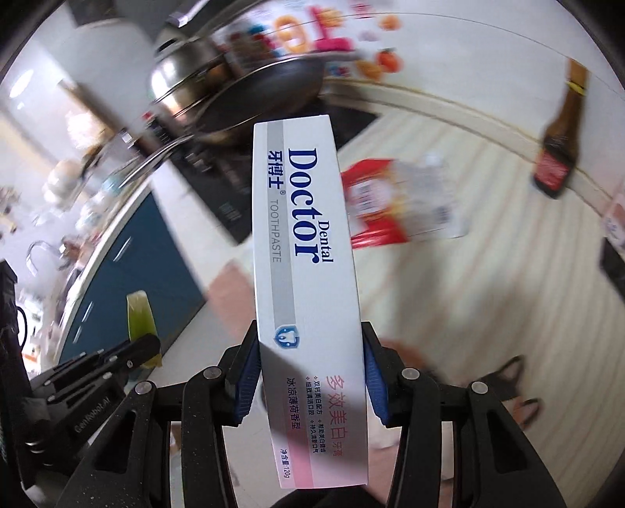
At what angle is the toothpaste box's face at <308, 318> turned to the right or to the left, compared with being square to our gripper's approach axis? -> 2 degrees right
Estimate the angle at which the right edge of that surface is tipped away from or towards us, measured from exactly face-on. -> 1 degree away
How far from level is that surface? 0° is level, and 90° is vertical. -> 25 degrees
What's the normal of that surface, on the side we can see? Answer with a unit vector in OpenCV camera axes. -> (0.04, -0.27, -0.96)
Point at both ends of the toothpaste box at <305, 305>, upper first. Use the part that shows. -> <292, 117> and <322, 490>
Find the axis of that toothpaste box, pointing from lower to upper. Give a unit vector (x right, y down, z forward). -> (-0.08, -0.96, 0.26)
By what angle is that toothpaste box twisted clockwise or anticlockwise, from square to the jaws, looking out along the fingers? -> 5 degrees anticlockwise
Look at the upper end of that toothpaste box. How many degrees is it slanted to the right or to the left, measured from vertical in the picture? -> 5 degrees left
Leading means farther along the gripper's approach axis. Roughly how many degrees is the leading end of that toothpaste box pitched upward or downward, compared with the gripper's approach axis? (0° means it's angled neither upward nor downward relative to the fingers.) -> 62 degrees up
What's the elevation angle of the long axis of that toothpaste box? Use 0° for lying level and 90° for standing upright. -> 14 degrees
